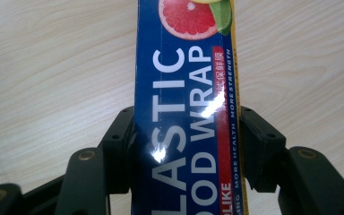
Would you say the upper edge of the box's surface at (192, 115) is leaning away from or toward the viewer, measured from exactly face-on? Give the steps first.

Normal (right, down, forward): [-0.03, -0.21, -0.98]
Result: away

